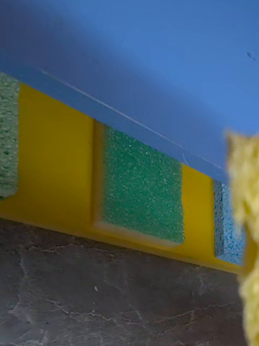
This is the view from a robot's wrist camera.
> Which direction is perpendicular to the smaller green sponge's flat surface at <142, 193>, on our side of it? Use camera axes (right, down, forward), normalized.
(0.52, -0.39, -0.76)
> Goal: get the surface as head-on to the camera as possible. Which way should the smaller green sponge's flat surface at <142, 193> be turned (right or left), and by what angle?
Turn it left by 35°.
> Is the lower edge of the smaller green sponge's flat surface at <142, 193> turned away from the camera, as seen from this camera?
No.
